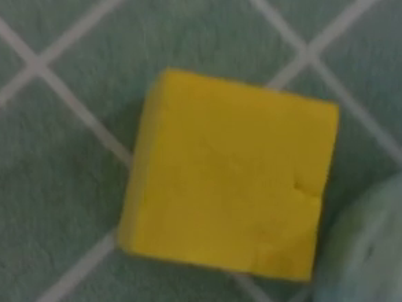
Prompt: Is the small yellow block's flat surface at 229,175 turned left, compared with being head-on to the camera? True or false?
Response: false

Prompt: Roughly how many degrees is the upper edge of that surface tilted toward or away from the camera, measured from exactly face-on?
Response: 6 degrees away

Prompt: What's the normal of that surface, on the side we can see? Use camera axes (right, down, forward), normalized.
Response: x=0.14, y=-0.13, z=-0.98

